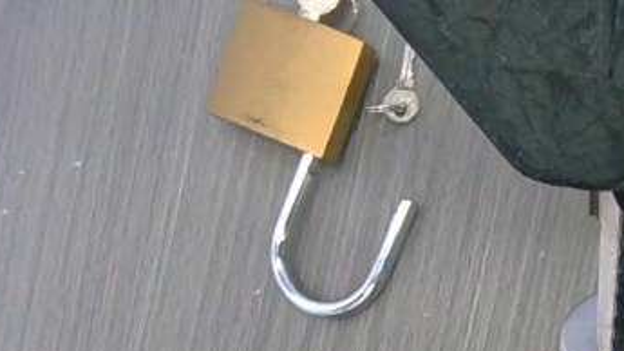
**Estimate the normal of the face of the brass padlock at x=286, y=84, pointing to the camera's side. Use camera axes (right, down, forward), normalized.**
[-0.59, -0.27, -0.76]

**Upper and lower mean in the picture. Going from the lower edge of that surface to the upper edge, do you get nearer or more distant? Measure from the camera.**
More distant

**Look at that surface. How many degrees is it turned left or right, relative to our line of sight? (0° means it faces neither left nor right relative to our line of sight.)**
39 degrees left

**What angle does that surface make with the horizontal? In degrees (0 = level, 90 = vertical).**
3 degrees

